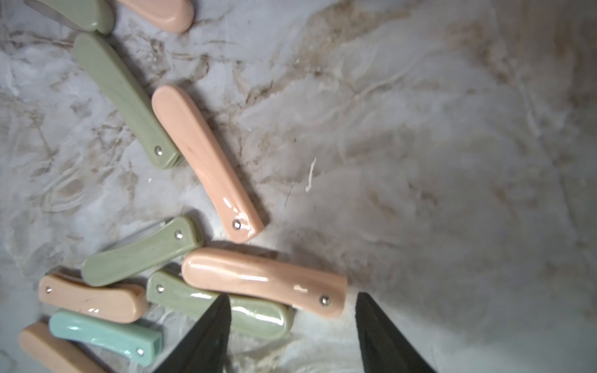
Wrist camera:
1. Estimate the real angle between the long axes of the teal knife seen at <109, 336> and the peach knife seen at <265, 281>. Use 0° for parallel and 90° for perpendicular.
3 degrees.
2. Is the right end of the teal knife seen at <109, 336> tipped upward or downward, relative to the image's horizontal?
Downward.
